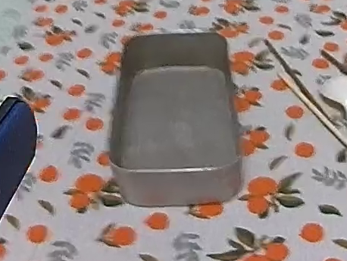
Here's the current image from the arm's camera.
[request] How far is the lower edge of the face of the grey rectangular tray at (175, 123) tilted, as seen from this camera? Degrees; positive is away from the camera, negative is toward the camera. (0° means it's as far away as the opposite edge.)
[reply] -44
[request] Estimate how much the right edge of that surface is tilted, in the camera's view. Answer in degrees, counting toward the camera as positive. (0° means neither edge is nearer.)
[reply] 5
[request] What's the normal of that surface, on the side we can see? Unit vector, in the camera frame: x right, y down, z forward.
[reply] [-0.07, -0.68, -0.73]
